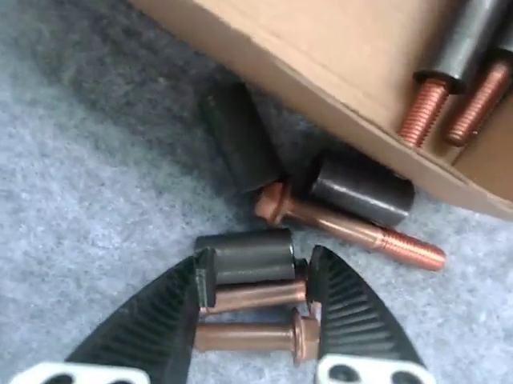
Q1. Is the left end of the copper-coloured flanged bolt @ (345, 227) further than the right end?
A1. No

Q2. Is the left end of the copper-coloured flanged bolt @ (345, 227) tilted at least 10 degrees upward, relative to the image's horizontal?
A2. Yes

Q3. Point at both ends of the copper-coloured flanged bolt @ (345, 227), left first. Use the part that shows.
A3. (259, 196) and (444, 262)

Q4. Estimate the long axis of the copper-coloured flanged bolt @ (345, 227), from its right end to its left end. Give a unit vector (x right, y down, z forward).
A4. (-0.93, -0.33, -0.15)

